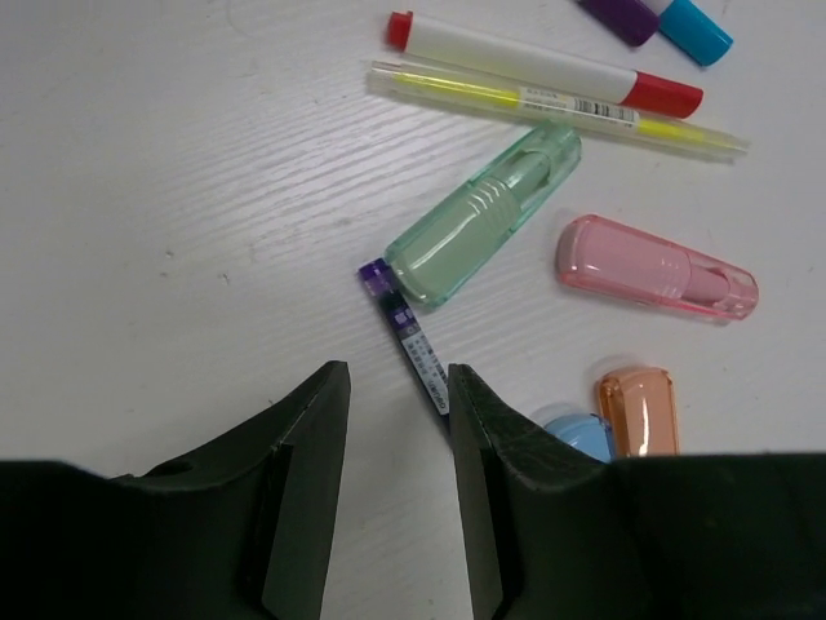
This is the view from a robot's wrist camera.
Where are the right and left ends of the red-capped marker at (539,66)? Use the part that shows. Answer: (698,108) and (387,27)
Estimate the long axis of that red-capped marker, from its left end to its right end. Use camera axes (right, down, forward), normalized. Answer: [0.97, 0.15, 0.17]
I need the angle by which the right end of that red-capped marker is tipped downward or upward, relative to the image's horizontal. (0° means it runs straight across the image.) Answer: Downward by 15 deg.
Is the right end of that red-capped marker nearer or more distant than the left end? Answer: More distant.
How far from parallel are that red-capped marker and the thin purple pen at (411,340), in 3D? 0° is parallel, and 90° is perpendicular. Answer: 53 deg.
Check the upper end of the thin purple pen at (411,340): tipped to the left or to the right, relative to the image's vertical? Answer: To the left.
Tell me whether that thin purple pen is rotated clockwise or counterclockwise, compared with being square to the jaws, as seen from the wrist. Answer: Counterclockwise.
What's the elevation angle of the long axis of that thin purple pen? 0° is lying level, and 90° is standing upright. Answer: 1 deg.
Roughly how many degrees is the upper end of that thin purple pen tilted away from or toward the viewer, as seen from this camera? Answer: Toward the viewer by 10 deg.
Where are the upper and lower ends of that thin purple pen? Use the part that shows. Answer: (369,262) and (453,418)
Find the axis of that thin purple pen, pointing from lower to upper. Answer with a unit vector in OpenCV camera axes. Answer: [-0.47, -0.88, -0.12]
